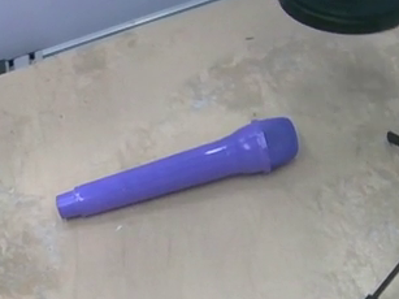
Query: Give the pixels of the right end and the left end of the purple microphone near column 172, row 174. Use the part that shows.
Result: column 296, row 137 and column 57, row 208
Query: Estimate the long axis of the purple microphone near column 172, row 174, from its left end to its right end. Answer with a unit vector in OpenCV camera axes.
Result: [0.96, -0.27, 0.01]
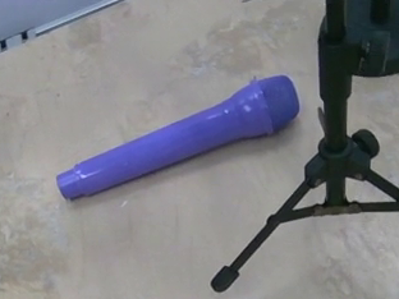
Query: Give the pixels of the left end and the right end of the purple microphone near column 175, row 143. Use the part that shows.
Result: column 60, row 191 and column 296, row 93
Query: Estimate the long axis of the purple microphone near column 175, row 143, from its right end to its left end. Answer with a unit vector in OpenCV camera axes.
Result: [-0.93, 0.36, 0.03]
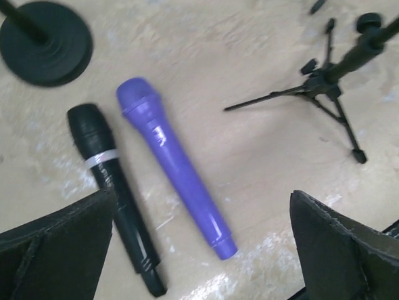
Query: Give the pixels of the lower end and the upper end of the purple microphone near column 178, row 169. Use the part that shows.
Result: column 230, row 257 and column 127, row 80
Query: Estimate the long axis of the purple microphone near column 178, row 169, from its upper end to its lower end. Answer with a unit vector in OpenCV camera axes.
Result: [0.50, 0.86, 0.01]
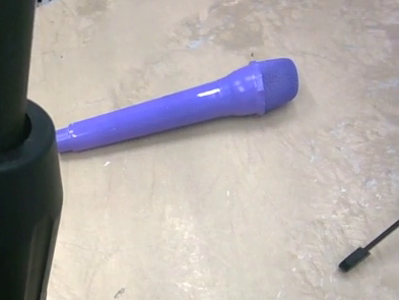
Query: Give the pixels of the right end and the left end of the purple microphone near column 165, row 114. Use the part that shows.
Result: column 298, row 79 and column 56, row 142
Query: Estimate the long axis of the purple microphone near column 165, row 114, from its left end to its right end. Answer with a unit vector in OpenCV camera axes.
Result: [0.98, -0.19, 0.01]
